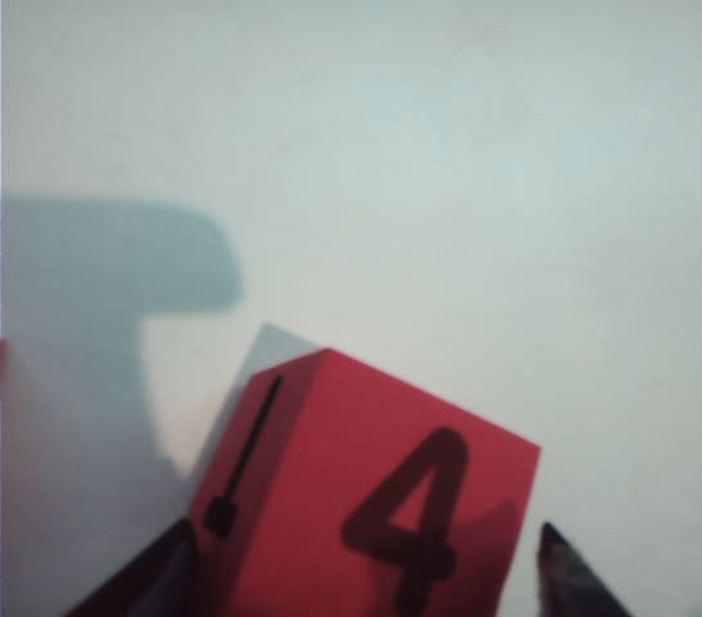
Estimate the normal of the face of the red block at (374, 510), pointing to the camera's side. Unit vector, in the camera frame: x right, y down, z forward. (0.30, -0.18, -0.94)
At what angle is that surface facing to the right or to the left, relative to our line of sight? Right by 20 degrees
